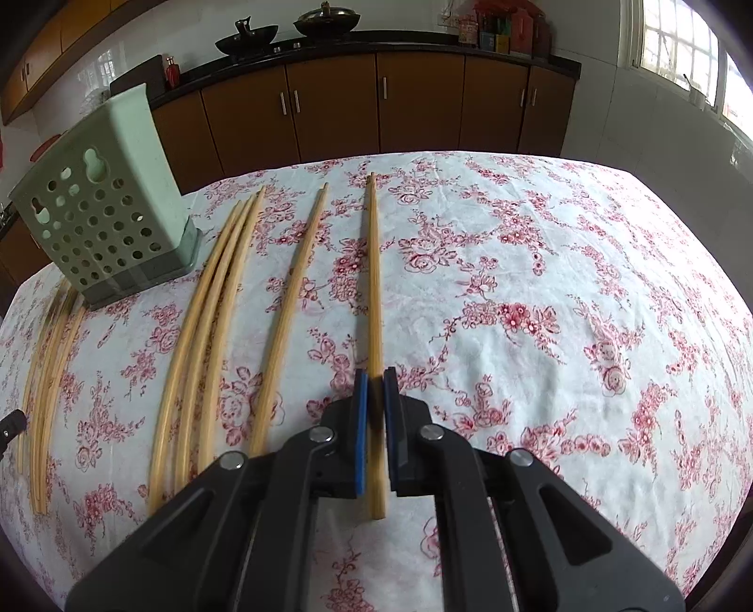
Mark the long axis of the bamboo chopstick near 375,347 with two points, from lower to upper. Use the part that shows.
377,519 and 373,173
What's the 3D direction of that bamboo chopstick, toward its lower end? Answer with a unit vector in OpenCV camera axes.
x=0.01, y=0.78, z=-0.63
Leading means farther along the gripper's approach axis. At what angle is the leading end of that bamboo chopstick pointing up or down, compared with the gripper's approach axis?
37 degrees up
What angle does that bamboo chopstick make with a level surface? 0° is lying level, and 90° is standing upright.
0 degrees
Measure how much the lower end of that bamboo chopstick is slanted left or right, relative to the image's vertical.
1 degree right
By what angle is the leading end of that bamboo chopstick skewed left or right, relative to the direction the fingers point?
1 degree left
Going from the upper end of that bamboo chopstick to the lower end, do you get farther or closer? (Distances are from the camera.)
closer
